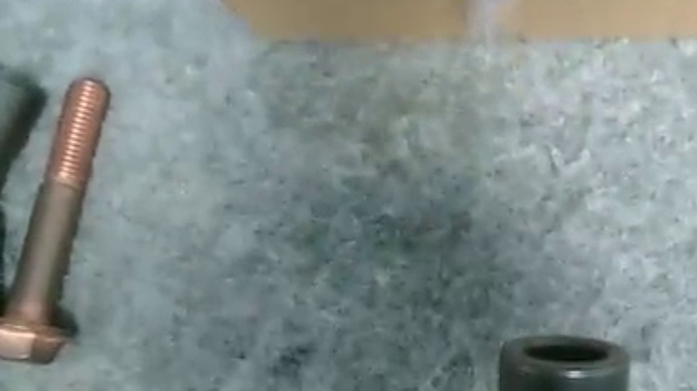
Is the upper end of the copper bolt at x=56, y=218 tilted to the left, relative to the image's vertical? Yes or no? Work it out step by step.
Ends: upper x=93, y=79; lower x=18, y=361
Result: No.
